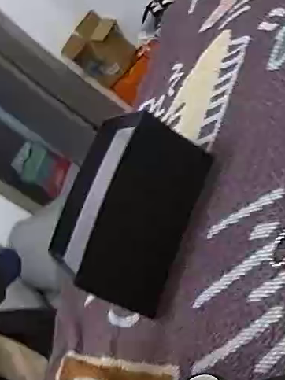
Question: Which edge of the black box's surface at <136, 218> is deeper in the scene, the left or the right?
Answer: The right edge

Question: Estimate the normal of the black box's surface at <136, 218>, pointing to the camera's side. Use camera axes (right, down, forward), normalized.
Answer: x=0.35, y=0.06, z=-0.94

